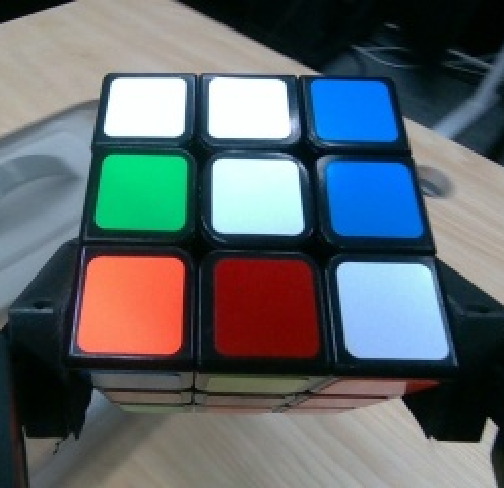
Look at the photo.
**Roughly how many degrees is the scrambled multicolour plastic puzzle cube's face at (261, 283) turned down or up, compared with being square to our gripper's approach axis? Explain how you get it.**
Normal (right, down, forward): [0.13, -0.42, -0.90]
Fingers: [-0.13, -0.31, 0.94]
Result: up by 43 degrees

